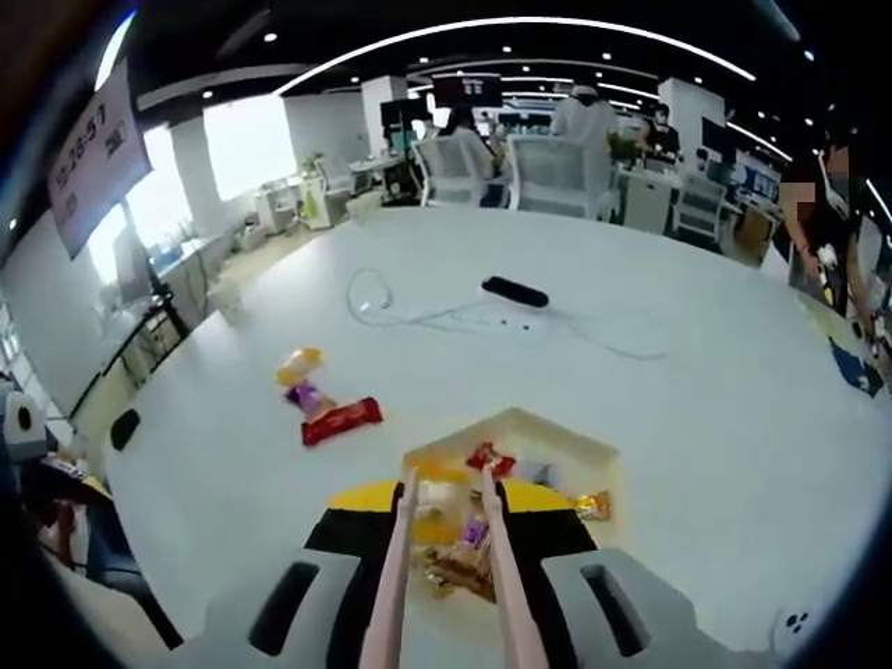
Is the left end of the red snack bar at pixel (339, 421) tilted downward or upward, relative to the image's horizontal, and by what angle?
22 degrees down
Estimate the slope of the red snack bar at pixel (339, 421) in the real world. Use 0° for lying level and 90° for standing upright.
5 degrees
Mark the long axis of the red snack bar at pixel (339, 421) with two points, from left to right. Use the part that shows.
(300, 436) and (378, 405)
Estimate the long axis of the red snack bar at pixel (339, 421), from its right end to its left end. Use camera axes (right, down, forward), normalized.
[-0.91, 0.37, -0.19]
